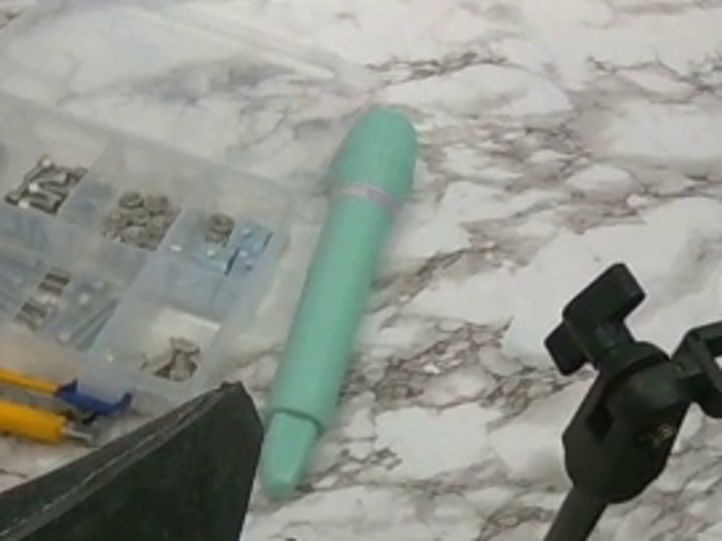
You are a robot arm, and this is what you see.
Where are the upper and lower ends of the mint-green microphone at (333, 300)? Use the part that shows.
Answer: (393, 108) and (272, 497)
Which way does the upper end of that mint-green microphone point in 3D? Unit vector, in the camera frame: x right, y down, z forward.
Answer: x=0.24, y=-0.80, z=0.55
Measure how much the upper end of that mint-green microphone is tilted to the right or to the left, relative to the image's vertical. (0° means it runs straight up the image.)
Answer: 17° to the right
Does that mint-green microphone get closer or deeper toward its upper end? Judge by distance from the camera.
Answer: deeper
